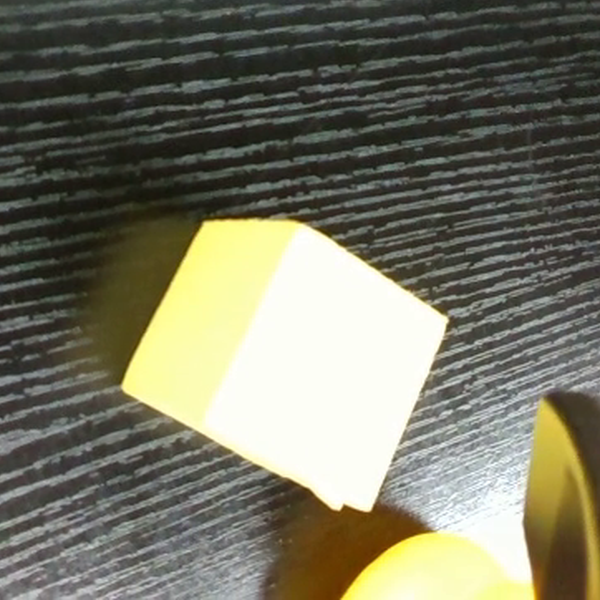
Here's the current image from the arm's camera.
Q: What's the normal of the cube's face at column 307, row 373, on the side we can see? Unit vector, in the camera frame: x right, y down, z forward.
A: (0.52, 0.09, -0.85)
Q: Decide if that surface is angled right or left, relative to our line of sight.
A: right
